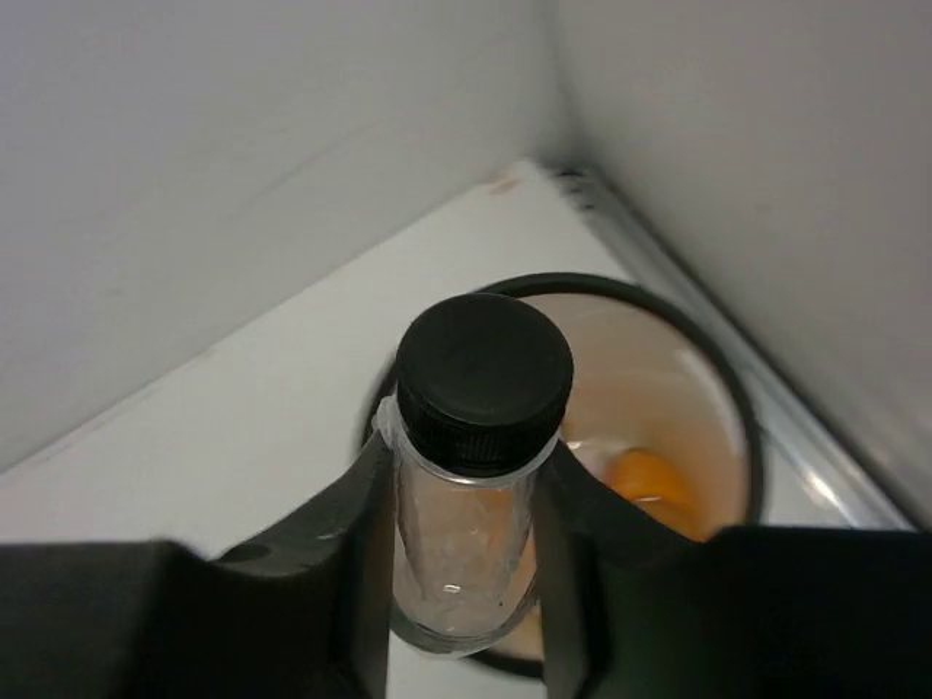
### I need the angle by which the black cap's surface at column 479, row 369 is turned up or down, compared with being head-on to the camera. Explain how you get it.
Normal (right, down, forward): x=0.02, y=-0.59, z=-0.81
Result: Up by 34 deg.

